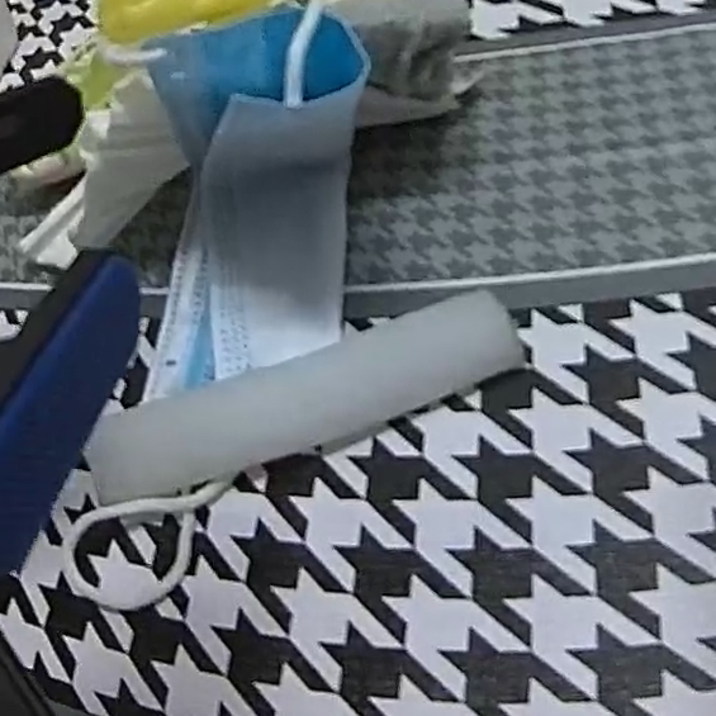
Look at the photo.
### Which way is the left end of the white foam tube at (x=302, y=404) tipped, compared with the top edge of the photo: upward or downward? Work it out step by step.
Ends: left (x=88, y=469); right (x=512, y=321)
Result: down

